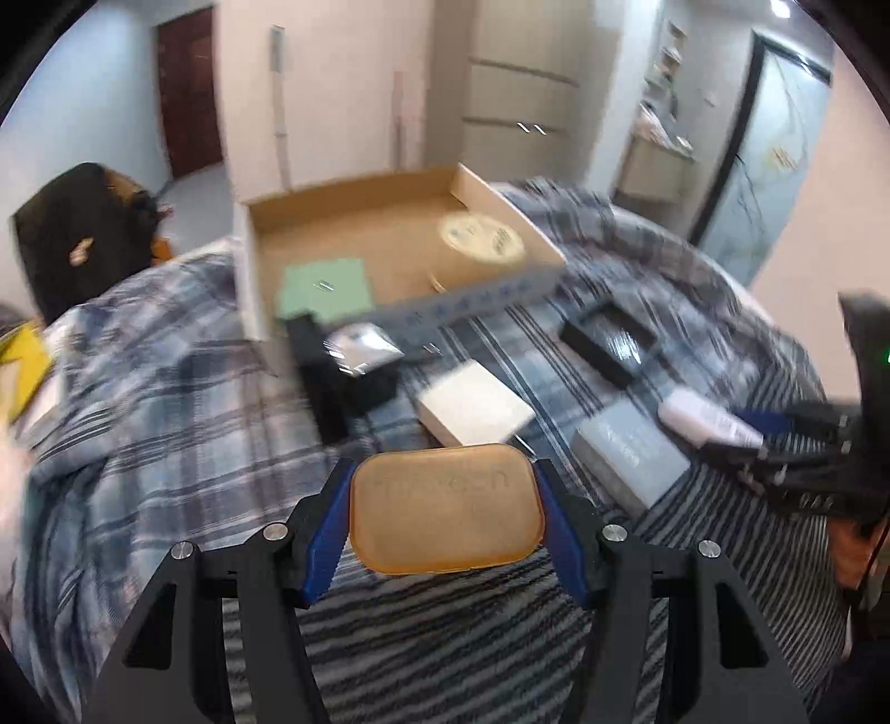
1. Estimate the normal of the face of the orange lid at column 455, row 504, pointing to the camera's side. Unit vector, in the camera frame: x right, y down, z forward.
(0.02, -0.66, -0.75)
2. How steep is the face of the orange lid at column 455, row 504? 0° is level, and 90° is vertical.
5°.
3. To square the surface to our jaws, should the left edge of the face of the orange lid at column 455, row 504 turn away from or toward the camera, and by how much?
0°.
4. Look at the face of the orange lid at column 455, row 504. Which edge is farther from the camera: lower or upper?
The upper edge.
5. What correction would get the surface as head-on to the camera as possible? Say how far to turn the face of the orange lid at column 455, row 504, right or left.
Turn it left by 3°.
